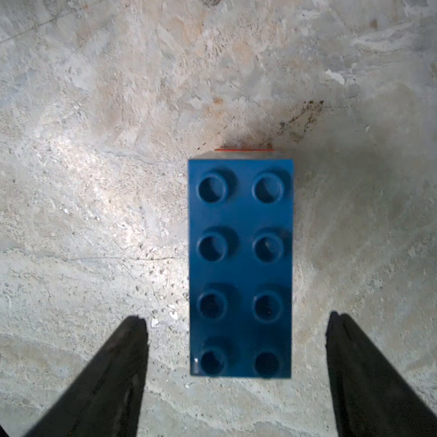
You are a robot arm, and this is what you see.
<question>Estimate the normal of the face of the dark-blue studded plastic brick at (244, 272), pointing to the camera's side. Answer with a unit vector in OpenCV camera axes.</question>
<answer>x=-0.08, y=0.18, z=-0.98</answer>
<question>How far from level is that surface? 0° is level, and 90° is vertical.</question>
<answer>5 degrees</answer>
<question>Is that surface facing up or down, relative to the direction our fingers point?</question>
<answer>up</answer>
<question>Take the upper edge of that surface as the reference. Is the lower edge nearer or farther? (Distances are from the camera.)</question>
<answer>farther</answer>
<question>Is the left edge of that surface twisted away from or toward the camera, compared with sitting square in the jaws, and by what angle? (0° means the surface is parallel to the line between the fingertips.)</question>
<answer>2 degrees away from the camera</answer>
